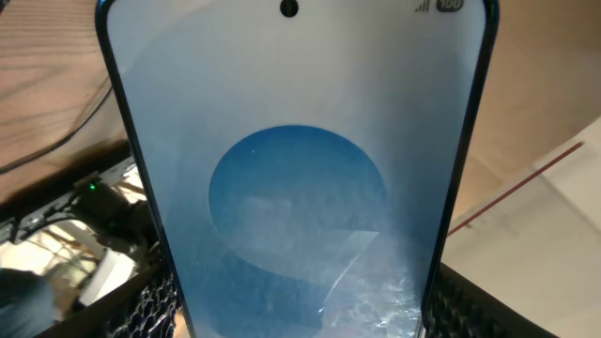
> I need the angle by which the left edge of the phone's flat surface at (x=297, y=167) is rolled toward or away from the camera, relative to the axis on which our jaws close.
2° away from the camera
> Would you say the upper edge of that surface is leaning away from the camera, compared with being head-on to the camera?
no
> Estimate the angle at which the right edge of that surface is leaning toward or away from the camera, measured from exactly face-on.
4° toward the camera
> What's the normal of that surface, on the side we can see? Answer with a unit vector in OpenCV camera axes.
x=-0.05, y=0.42, z=-0.90
